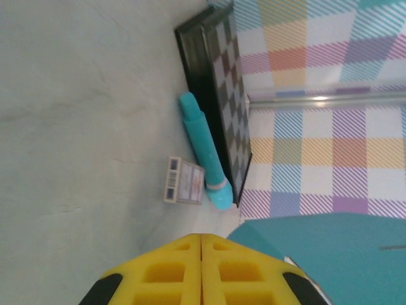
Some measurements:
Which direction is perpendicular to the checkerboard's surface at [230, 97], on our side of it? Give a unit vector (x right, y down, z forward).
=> (0.93, 0.03, -0.37)
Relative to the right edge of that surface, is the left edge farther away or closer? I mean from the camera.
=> Closer
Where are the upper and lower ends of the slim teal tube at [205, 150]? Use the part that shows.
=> [184, 93] and [226, 208]
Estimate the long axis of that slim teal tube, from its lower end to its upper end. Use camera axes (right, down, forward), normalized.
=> (-0.29, -0.77, -0.57)
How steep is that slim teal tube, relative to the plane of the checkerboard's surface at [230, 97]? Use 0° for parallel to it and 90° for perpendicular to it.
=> 4 degrees
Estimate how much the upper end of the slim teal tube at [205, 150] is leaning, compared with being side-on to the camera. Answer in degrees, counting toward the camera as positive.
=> 37
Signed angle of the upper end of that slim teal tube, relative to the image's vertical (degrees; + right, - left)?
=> -20
